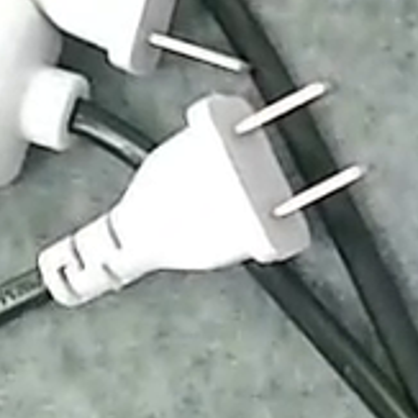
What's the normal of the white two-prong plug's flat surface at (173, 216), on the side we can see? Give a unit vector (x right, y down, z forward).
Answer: [-0.45, 0.24, -0.86]
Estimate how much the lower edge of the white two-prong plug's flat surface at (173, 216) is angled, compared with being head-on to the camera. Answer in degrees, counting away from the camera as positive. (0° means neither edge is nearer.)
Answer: 17
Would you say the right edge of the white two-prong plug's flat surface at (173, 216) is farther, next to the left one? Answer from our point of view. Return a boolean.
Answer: False
